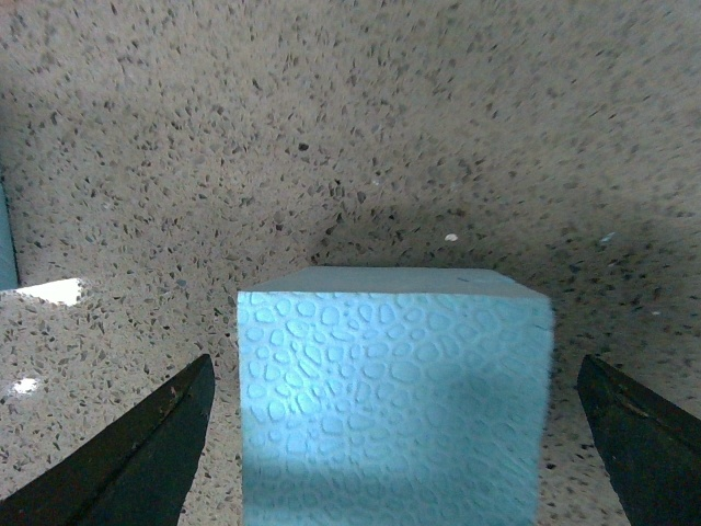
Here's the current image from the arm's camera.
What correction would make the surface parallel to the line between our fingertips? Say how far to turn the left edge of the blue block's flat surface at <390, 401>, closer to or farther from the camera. Turn it 7 degrees closer to the camera
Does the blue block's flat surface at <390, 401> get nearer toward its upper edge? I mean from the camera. Yes
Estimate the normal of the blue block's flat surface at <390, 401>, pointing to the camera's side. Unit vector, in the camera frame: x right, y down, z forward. x=-0.12, y=0.09, z=-0.99
